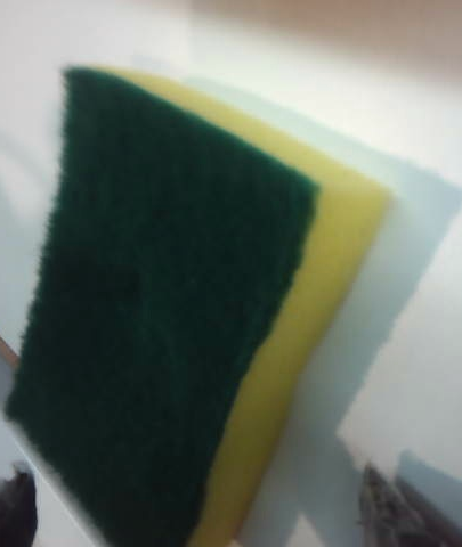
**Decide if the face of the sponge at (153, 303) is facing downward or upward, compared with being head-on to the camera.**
down

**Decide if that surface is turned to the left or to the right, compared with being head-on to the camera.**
left

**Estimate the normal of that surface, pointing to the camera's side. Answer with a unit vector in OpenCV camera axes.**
[-0.66, 0.12, -0.74]

